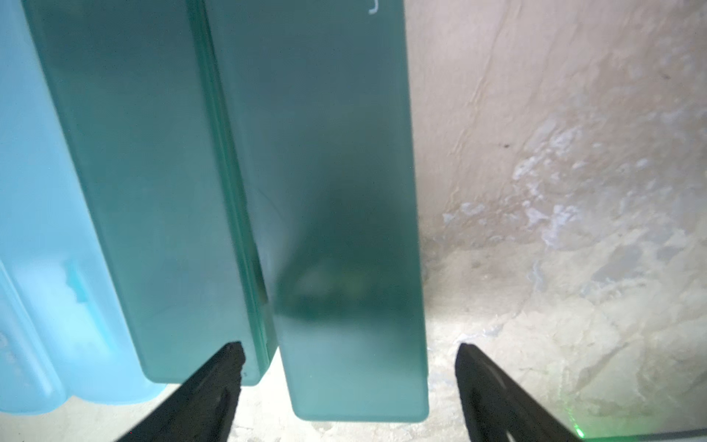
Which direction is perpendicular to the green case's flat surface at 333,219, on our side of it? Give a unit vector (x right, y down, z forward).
[-0.14, 0.24, -0.96]
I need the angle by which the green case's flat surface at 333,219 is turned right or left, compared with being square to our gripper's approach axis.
left by 8 degrees
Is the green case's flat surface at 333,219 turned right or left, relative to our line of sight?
left
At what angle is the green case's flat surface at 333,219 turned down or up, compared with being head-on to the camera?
down by 14 degrees
